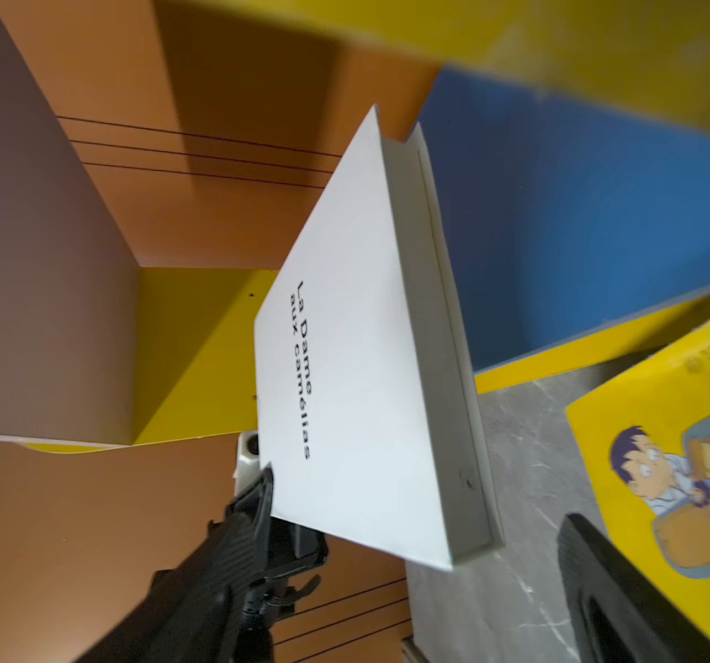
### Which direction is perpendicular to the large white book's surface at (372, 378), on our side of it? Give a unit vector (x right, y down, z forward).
x=-0.91, y=0.01, z=-0.42

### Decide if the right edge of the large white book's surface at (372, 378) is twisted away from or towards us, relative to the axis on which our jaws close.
towards us

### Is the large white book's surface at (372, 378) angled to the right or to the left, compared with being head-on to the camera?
to the left

